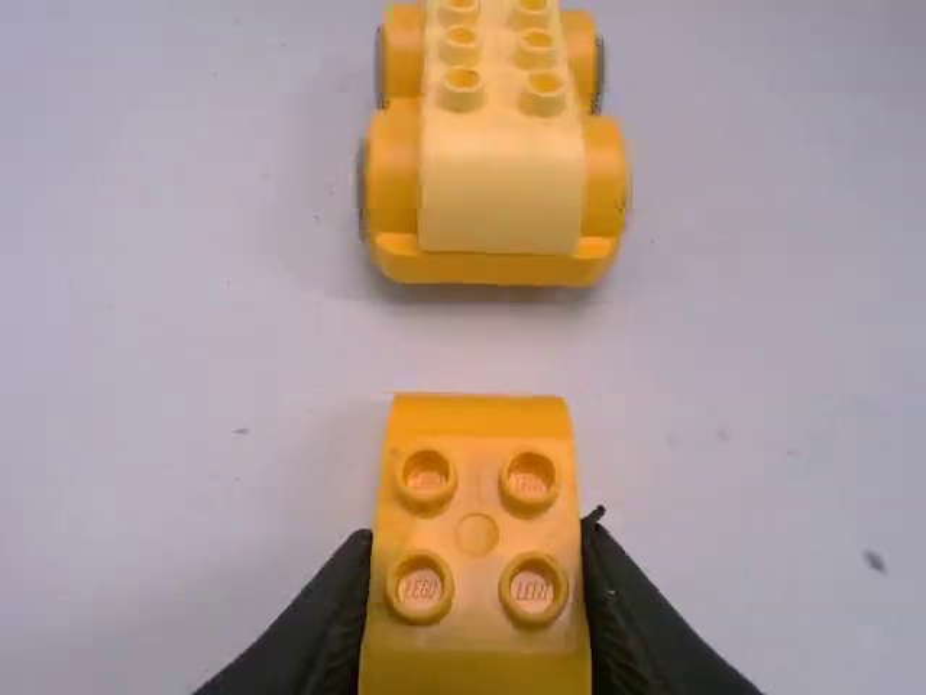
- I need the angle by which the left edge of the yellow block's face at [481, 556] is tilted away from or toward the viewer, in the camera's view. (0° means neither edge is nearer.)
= 3° toward.
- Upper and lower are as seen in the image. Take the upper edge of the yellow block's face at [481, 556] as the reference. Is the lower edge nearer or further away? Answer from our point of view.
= Nearer.
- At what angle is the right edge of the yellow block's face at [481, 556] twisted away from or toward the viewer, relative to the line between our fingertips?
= 3° away.
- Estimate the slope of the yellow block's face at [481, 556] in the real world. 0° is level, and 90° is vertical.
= 1°.
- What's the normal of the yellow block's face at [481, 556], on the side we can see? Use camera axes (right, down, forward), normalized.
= [0.02, -0.53, -0.85]
